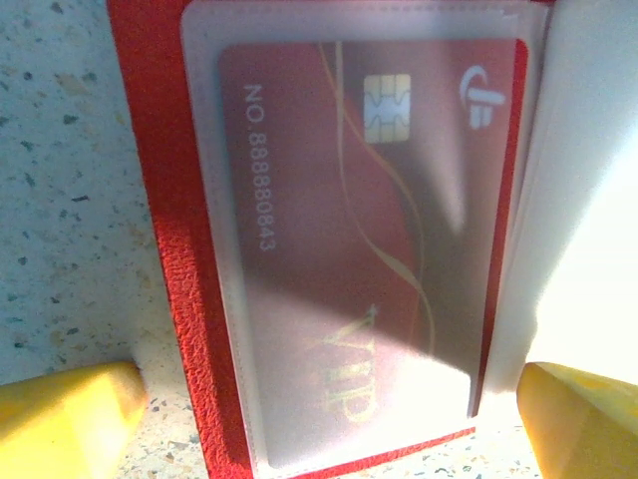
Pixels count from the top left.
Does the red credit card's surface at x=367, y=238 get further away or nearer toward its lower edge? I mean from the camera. Further away
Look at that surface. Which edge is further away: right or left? Right
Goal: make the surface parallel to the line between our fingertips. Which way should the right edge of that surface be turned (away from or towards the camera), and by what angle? Turn it 14° towards the camera
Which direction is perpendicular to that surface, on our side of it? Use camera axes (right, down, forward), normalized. (0.22, 0.33, -0.92)
